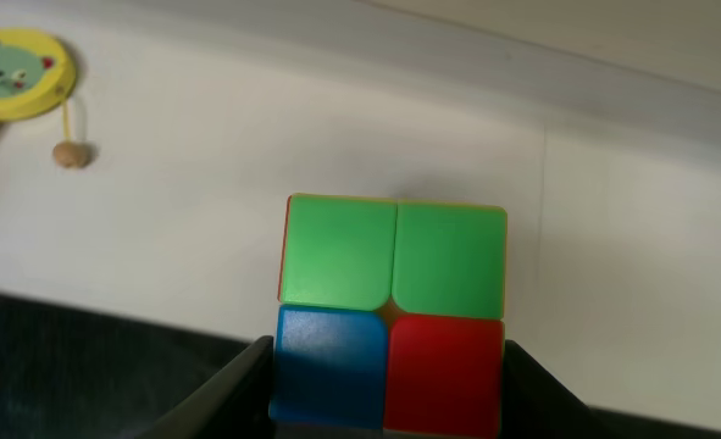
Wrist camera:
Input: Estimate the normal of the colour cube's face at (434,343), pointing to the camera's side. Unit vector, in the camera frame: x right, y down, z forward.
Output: x=-0.10, y=-0.17, z=-0.98
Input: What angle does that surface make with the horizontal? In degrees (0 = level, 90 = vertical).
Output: 15 deg.
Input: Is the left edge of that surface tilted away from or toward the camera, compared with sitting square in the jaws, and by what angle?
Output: Away from the camera by 2 deg.
